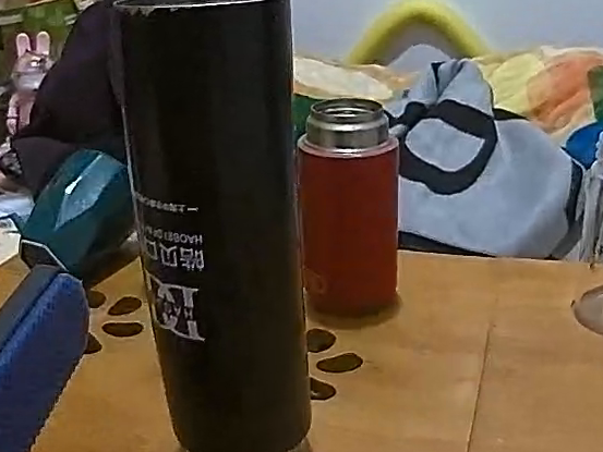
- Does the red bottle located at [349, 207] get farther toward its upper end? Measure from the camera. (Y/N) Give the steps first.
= Ends: upper [351, 98]; lower [347, 315]
Axis, lower to upper (right, down, forward): x=0.00, y=-0.93, z=-0.36
Result: N
